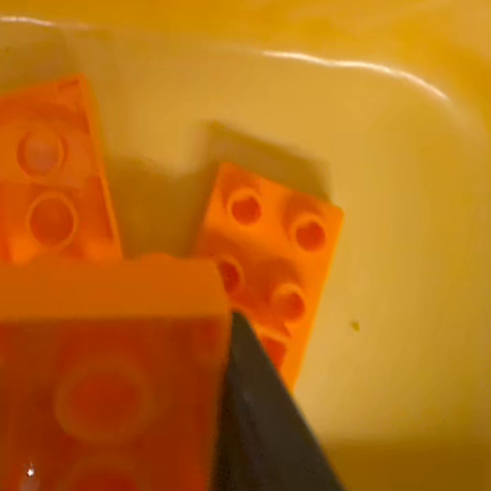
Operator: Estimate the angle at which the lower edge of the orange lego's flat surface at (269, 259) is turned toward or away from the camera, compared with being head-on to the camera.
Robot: Away from the camera by 4°
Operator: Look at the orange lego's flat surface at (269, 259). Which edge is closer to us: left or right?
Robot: The left edge
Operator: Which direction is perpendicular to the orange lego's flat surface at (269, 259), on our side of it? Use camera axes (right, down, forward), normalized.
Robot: (0.17, 0.05, -0.98)
